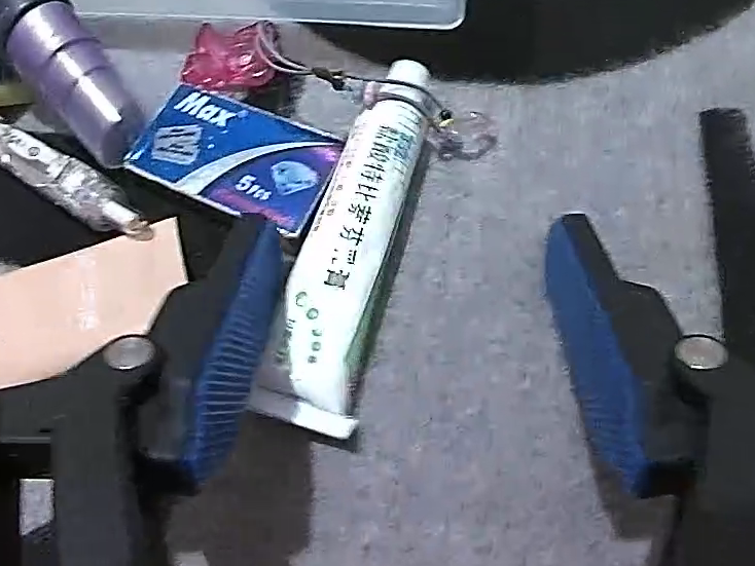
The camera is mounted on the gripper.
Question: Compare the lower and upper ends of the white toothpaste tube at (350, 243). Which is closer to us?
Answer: lower

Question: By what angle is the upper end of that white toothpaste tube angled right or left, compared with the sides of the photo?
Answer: right by 18°

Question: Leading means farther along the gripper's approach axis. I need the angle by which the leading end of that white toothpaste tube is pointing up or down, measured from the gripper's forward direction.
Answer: up by 39°

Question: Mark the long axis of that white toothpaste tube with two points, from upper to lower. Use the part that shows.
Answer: (408, 60) and (293, 425)

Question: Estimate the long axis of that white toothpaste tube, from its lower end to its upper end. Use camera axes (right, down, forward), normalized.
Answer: x=0.26, y=-0.92, z=0.29

